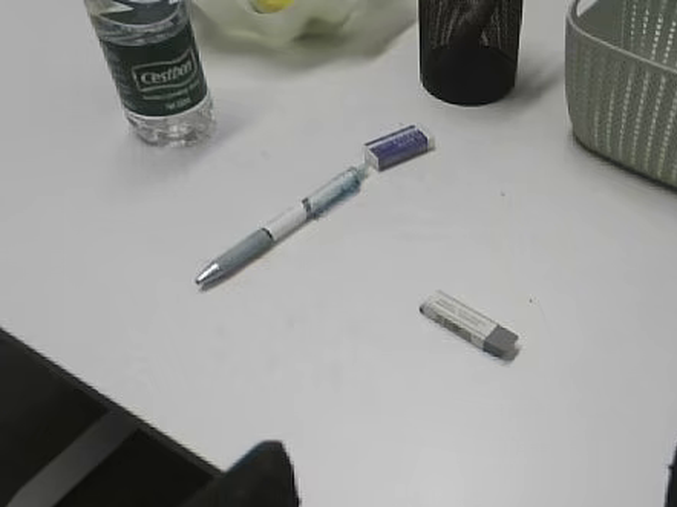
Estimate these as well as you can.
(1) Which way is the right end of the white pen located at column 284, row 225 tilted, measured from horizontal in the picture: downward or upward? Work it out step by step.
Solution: Ends: right column 368, row 168; left column 197, row 285
Result: up
